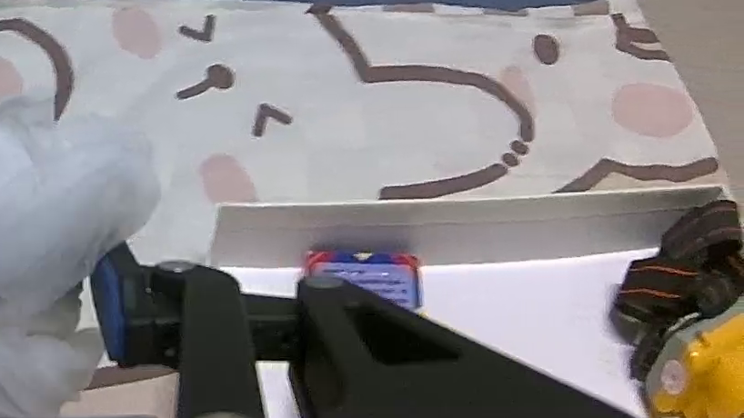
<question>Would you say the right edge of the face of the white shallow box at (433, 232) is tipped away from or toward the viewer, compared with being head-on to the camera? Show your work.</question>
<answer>Normal (right, down, forward): (0.16, 0.66, -0.73)
Result: away</answer>
